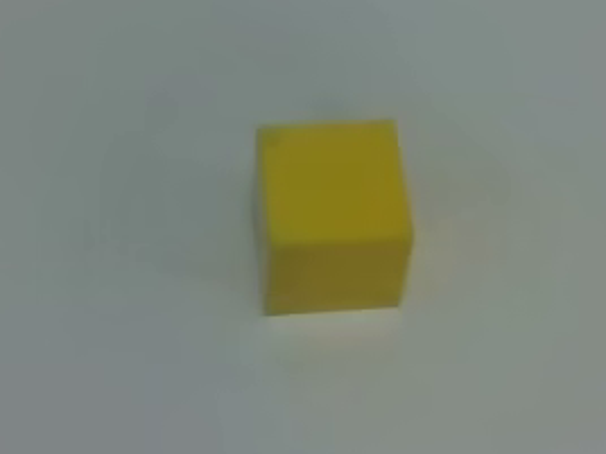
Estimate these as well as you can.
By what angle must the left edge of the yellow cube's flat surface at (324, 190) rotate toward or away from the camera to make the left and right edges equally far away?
turn it away from the camera by 7 degrees
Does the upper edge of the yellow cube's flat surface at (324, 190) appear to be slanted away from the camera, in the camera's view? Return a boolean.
true
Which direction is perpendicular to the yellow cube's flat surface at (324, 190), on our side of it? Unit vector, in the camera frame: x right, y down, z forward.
[0.10, -0.53, -0.85]
